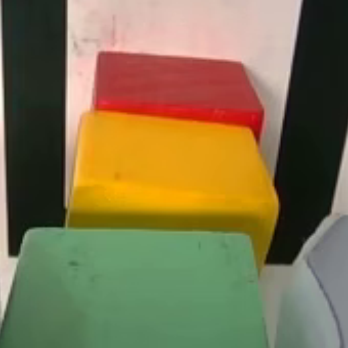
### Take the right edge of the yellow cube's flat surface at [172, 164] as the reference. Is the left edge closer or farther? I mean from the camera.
closer

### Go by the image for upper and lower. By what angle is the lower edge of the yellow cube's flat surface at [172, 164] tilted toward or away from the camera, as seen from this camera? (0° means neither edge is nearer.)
64° toward

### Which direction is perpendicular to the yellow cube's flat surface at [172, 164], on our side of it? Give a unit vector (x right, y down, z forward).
(0.13, -0.89, -0.44)

